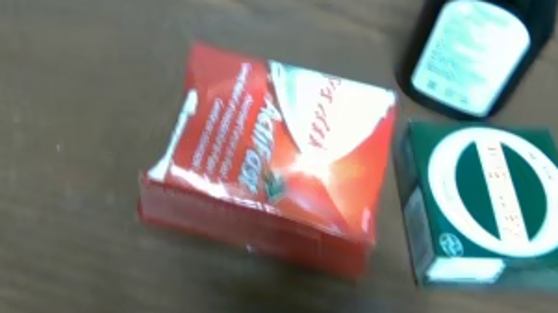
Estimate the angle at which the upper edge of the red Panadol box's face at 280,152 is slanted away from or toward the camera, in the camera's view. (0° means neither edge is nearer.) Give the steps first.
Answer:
Normal (right, down, forward): [0.16, -0.49, -0.85]
Result: 30° away
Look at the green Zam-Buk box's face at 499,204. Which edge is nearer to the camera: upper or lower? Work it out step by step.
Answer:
Normal (right, down, forward): [0.10, -0.55, -0.83]
Result: Lower
